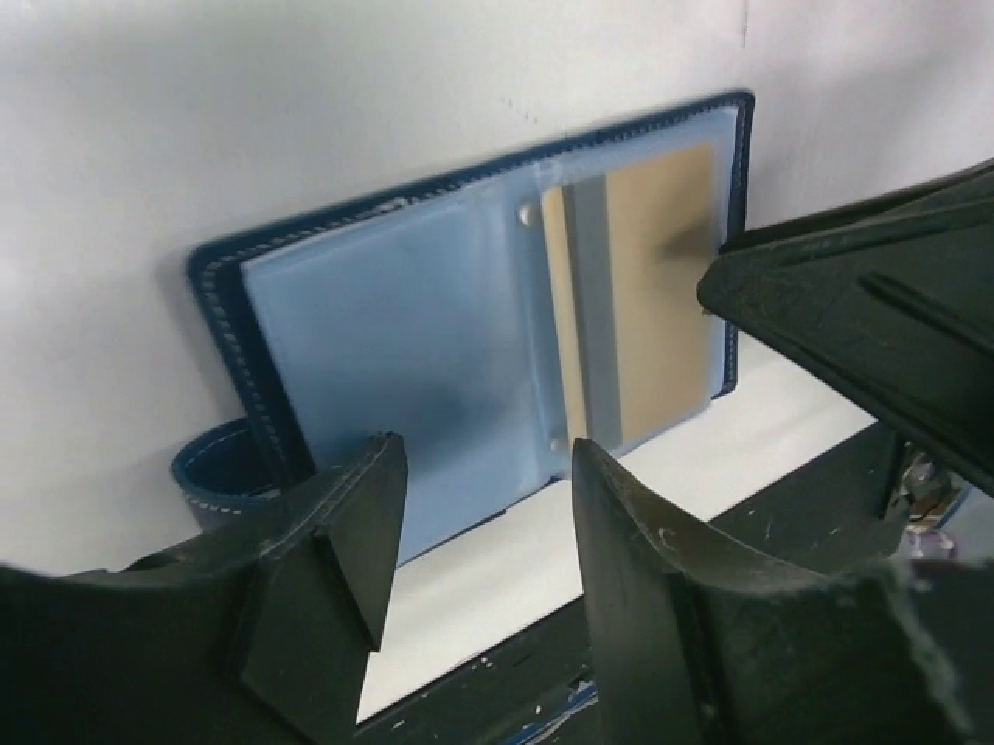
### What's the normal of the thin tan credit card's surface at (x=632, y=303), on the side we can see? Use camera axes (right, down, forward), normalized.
[0.51, 0.39, -0.77]

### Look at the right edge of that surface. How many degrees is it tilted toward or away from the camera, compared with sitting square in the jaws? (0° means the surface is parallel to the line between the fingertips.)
32° away

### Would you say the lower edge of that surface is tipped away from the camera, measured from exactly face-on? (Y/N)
Y

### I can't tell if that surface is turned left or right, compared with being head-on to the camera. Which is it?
right

